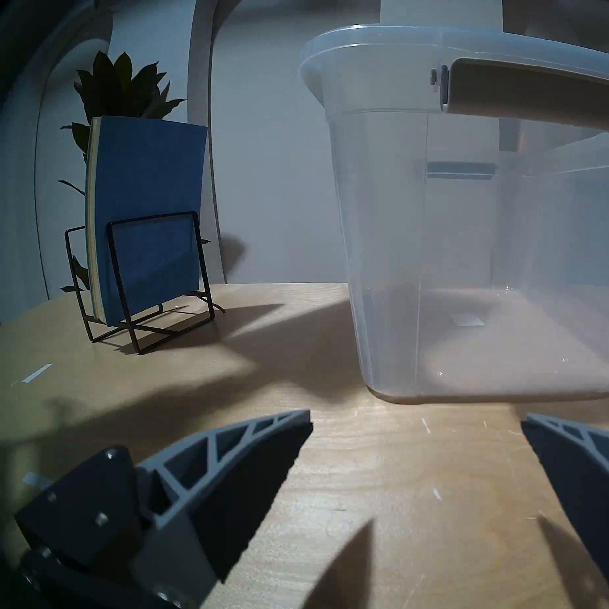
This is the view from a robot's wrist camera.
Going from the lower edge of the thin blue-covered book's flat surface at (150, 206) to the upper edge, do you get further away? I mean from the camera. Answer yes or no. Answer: No.
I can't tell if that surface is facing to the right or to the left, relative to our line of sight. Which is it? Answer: To the right.
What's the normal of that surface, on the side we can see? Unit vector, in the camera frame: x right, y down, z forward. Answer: [0.87, 0.28, -0.42]
